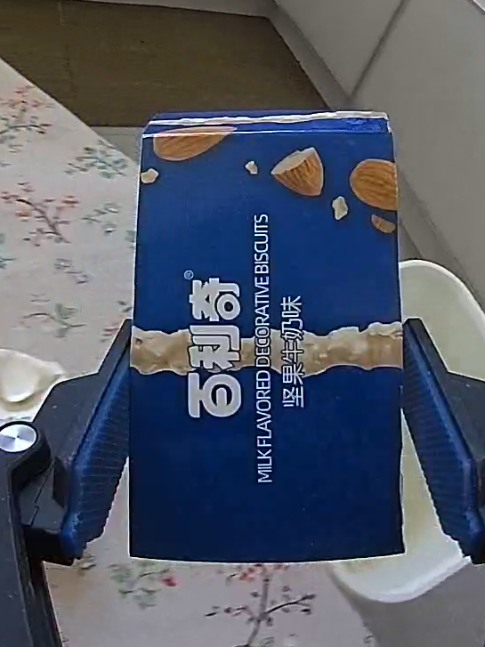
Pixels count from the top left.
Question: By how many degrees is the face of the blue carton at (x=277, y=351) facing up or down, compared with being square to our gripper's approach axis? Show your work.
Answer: Normal (right, down, forward): [-0.05, -0.08, -1.00]
Fingers: [0.04, -0.48, 0.88]
Result: 33 deg up

